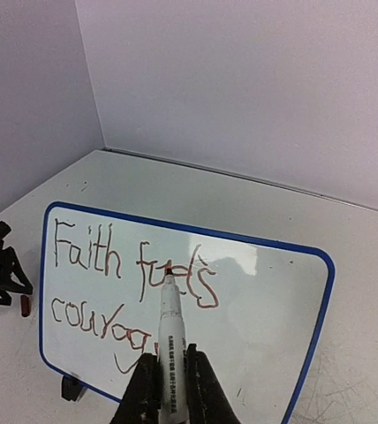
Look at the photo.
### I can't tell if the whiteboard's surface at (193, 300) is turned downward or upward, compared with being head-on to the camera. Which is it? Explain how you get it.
Normal (right, down, forward): [-0.32, 0.07, -0.95]
Result: Downward

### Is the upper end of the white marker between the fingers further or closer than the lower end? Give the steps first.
Ends: upper (170, 267); lower (173, 423)
Axis, lower to upper (right, down, forward): [-0.07, -0.37, 0.93]
Result: Further

